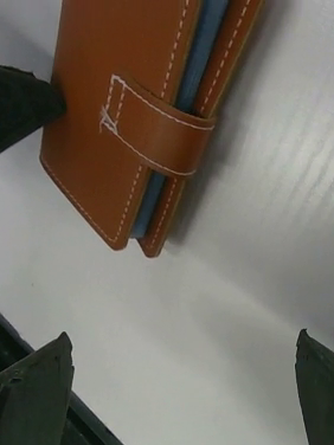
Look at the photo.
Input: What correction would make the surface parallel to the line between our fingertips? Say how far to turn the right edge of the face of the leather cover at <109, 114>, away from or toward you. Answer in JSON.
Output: {"turn": "away", "degrees": 46}
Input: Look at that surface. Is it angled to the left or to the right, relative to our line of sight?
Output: left
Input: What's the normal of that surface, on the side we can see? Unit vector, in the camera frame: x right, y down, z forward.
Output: x=-0.76, y=0.17, z=-0.63
